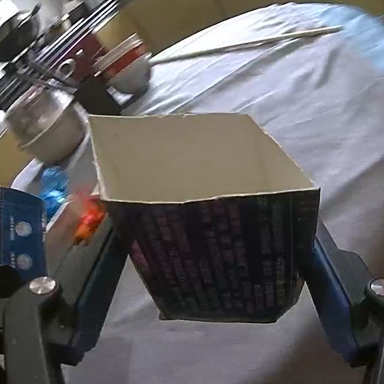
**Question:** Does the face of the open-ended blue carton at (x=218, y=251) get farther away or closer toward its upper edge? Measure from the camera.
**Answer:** Closer.

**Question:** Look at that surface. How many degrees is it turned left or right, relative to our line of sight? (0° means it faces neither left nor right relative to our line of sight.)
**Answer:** 3 degrees left.

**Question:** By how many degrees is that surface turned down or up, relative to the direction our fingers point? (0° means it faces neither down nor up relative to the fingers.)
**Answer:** 15 degrees down.

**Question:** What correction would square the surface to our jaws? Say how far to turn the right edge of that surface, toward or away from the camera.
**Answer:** Turn it 3 degrees away from the camera.

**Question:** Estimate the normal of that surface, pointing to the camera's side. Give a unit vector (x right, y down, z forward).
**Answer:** [-0.09, 0.65, -0.76]

